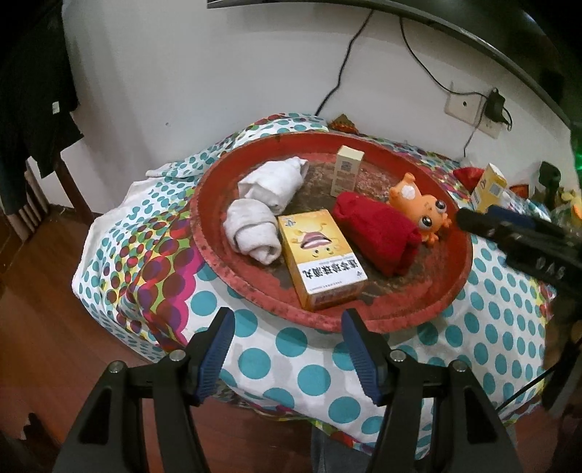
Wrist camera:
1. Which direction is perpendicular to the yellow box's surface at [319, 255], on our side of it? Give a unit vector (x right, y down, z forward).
(0.04, -0.69, -0.72)
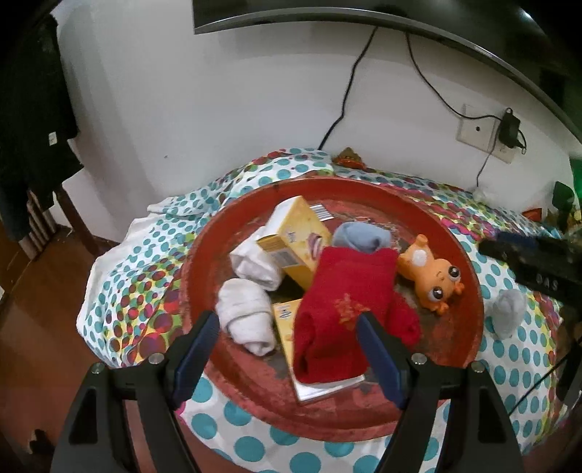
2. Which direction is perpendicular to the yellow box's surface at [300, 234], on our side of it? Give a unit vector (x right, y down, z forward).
(0.61, -0.25, -0.75)
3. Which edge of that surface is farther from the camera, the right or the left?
The right edge.
